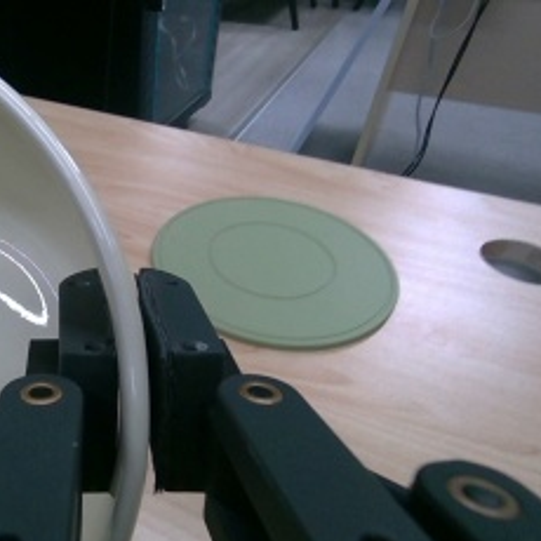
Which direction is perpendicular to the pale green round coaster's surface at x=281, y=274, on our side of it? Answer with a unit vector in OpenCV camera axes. [0.18, -0.76, -0.62]
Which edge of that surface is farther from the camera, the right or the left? the right edge
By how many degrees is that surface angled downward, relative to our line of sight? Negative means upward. -51
